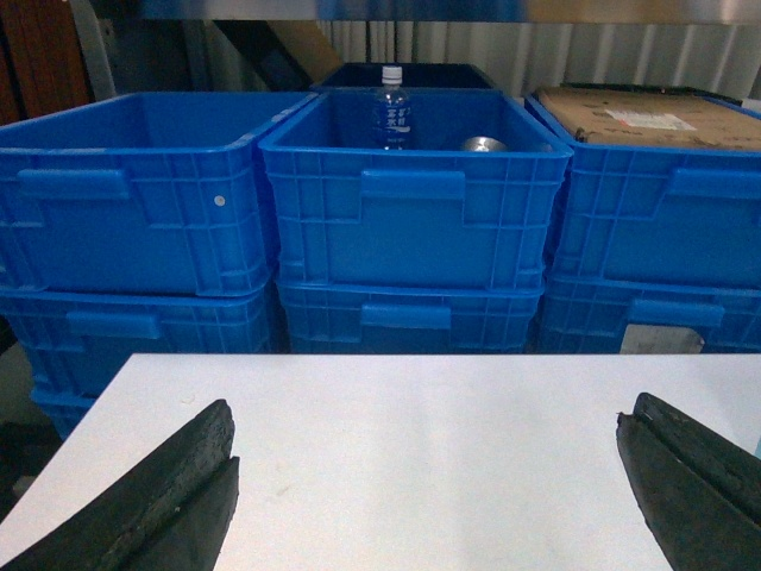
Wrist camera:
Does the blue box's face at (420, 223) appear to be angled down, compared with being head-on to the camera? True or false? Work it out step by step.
Normal (right, down, forward): [-0.07, 0.53, -0.85]
Result: True.
